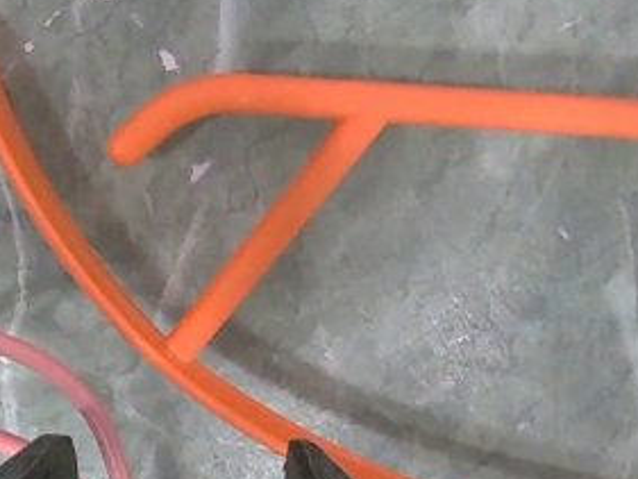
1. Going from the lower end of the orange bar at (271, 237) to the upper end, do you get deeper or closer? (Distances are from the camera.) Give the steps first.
Ends: upper (371, 114); lower (175, 356)
Axis, lower to upper (right, down, forward): [0.63, -0.76, -0.17]
Result: Closer
